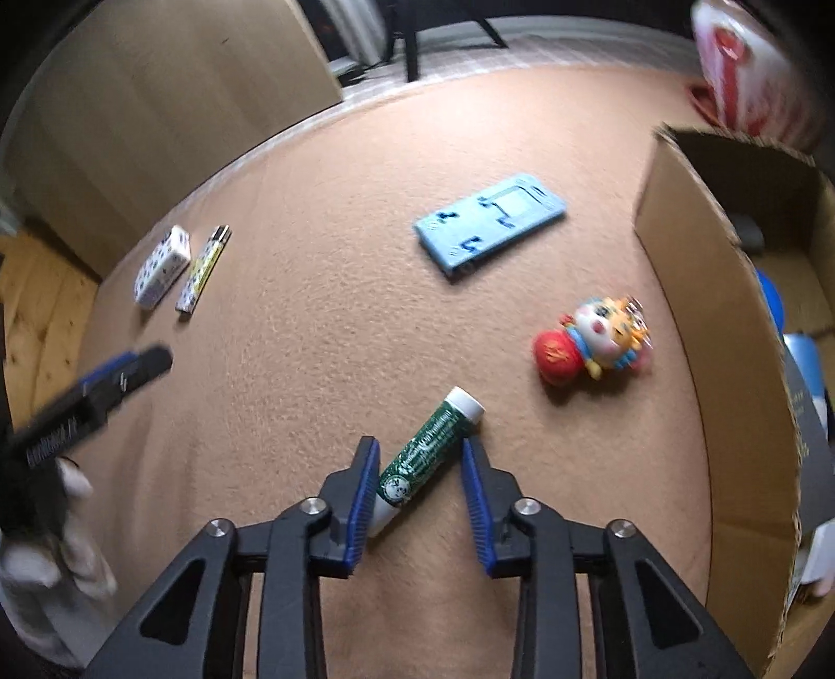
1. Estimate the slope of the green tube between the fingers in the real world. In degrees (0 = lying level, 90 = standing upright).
1°
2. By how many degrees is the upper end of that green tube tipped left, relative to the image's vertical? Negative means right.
-37
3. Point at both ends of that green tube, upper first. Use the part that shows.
(468, 393) and (363, 530)
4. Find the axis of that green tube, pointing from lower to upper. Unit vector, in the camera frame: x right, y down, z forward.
(0.59, -0.79, 0.15)
